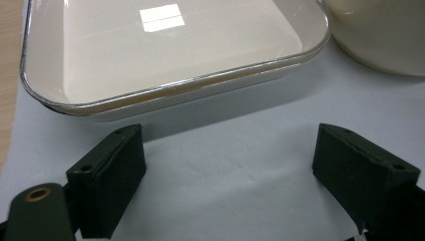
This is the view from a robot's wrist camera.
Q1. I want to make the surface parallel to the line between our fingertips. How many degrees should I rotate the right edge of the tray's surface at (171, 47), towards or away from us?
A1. turn it 1 deg towards us

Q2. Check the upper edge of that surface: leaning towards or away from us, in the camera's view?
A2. away

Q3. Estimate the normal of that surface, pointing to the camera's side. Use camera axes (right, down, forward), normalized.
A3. (0.02, -0.45, -0.89)

